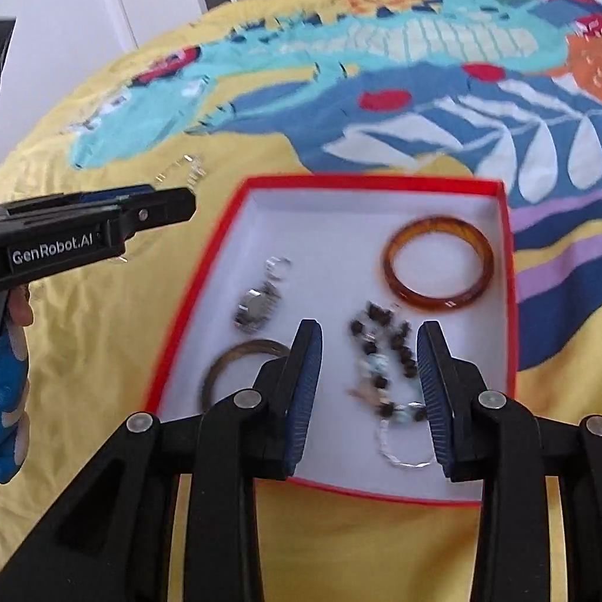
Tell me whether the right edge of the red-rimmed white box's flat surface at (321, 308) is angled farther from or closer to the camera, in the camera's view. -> closer
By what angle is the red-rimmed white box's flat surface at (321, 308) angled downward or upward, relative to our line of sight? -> up by 29°
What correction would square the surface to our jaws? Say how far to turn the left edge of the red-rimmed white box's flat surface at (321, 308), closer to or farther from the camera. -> turn it closer to the camera by 8°
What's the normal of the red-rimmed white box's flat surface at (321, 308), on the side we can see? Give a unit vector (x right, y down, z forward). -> [-0.29, -0.48, -0.83]
